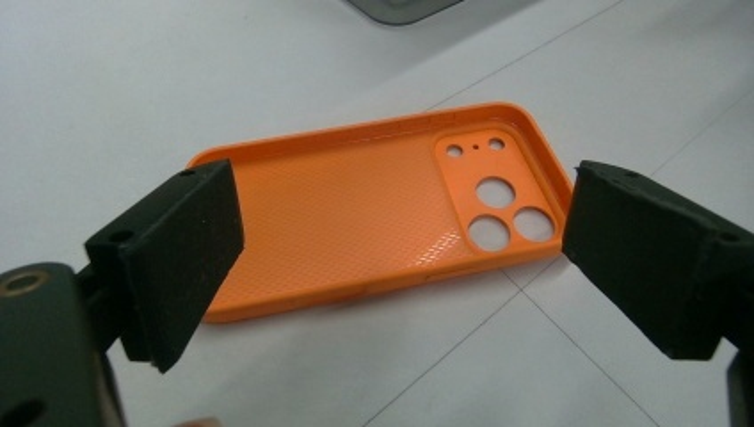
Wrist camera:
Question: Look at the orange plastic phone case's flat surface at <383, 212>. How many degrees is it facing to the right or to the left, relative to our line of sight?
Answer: 2° to the right

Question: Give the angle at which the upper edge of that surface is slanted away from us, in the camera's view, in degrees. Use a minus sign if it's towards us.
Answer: 32

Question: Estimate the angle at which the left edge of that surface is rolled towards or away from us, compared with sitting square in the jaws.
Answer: 1° towards us

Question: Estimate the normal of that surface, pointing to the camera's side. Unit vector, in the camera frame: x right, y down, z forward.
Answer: x=0.02, y=-0.52, z=-0.85

